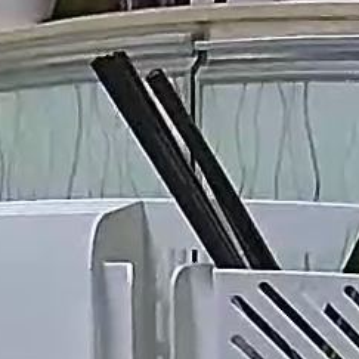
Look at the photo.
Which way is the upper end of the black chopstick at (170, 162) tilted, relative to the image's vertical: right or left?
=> left
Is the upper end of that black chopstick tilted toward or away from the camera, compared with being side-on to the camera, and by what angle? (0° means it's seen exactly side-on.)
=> 2° toward the camera
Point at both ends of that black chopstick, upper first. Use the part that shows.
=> (105, 53) and (235, 273)
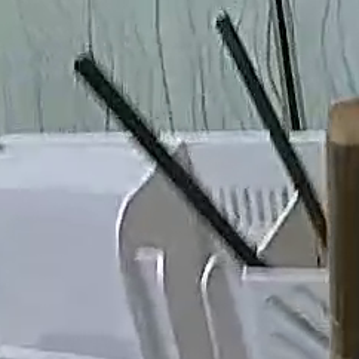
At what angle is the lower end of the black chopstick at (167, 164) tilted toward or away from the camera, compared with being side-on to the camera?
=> 12° away from the camera
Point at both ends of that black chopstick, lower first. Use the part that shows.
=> (260, 270) and (77, 57)
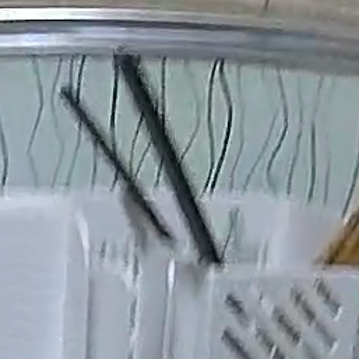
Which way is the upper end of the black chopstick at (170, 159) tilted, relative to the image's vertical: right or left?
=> left
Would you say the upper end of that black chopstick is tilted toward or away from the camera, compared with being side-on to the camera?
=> toward the camera
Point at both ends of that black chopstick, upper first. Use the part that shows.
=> (122, 51) and (215, 269)
